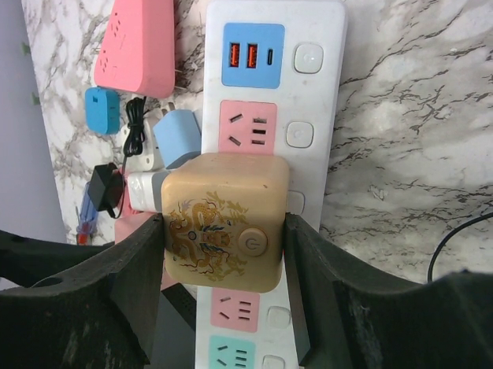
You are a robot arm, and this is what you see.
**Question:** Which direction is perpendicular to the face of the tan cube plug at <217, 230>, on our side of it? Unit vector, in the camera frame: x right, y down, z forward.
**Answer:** (-0.17, 0.24, -0.95)

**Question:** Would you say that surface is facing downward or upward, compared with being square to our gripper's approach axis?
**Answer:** upward

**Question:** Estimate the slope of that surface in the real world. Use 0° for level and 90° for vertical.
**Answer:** 31 deg

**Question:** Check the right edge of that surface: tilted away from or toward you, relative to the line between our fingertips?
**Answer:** toward me

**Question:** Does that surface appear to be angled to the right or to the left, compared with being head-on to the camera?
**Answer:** to the left

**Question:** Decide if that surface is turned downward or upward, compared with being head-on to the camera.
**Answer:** downward

